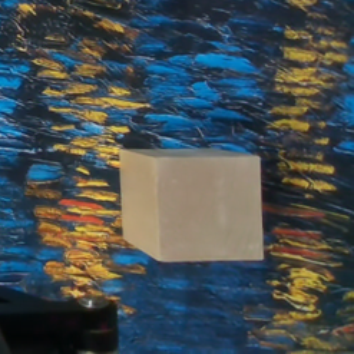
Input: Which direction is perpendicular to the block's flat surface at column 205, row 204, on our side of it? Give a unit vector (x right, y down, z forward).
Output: (0.39, 0.13, -0.91)
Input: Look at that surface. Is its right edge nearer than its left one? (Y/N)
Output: N
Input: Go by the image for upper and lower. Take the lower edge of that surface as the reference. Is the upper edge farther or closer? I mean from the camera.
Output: Closer.
